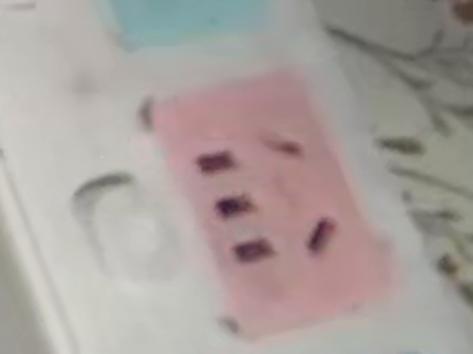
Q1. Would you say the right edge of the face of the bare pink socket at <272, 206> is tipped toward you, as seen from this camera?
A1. no

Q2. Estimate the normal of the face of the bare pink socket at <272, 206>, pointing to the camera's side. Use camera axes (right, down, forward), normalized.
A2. x=0.79, y=-0.12, z=-0.60

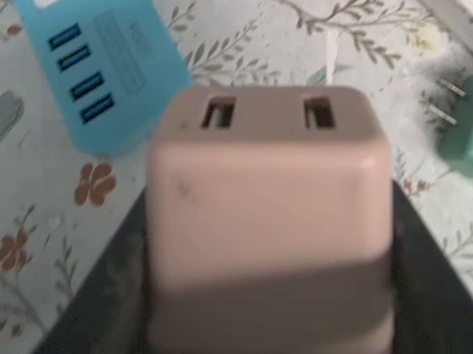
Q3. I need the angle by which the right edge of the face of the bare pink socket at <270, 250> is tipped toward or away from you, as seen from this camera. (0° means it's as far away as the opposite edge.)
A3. toward by 1 degree

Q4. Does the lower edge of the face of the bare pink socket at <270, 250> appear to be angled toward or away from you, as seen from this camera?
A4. away

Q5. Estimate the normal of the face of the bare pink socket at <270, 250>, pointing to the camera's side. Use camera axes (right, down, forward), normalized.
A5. x=-0.08, y=0.49, z=-0.87

